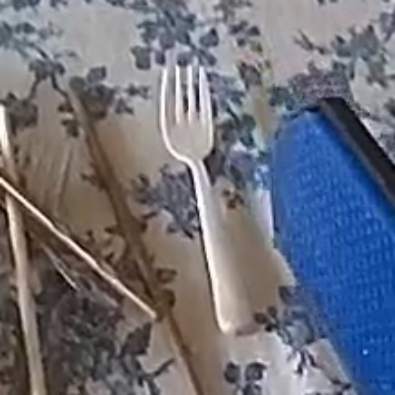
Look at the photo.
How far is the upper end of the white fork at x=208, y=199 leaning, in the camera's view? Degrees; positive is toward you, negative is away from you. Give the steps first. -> Ends: upper x=171, y=64; lower x=241, y=335
Axis, lower to upper (right, down, forward): (-0.18, -0.65, 0.74)
Result: -48
